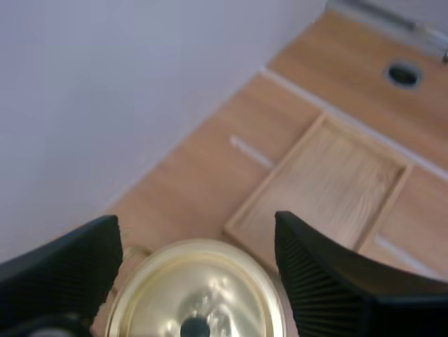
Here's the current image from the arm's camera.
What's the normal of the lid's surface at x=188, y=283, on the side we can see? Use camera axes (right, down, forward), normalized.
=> (0.01, -0.51, -0.86)
